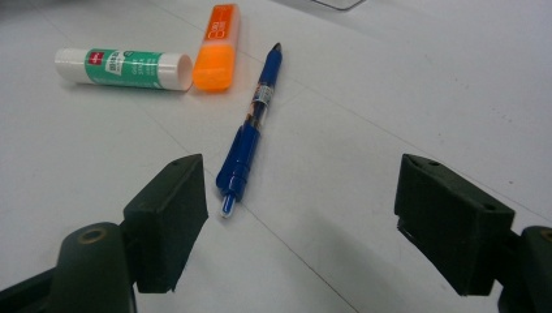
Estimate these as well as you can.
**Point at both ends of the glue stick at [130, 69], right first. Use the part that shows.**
[192, 72] and [55, 64]

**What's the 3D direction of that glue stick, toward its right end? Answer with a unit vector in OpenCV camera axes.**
x=0.99, y=0.10, z=-0.13

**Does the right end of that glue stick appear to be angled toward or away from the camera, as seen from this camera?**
toward the camera

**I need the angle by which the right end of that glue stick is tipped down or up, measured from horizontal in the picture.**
down by 3°

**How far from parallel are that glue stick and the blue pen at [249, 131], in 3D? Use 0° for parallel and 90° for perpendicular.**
87°

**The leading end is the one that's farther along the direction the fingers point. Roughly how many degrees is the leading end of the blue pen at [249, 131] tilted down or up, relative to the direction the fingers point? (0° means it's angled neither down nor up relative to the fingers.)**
up by 36°

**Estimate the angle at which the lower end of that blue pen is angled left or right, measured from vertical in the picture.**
left by 19°

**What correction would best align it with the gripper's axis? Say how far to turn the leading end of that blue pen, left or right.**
turn it left by 15°

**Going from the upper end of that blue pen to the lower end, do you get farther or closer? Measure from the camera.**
closer

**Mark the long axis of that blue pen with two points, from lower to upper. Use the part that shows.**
[220, 215] and [280, 44]

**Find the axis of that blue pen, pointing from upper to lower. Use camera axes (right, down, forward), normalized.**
x=-0.21, y=0.79, z=-0.57

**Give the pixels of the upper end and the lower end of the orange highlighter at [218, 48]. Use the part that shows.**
[227, 1] and [210, 92]

